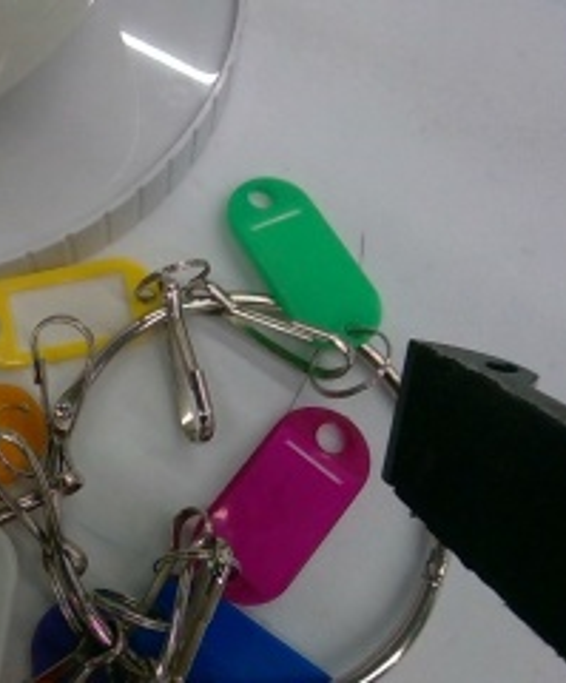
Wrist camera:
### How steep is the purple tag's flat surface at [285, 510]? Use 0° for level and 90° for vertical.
2 degrees

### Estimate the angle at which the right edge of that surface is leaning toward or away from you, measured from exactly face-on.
away from me by 17 degrees

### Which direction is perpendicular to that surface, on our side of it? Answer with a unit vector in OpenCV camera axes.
(0.28, -0.27, -0.92)

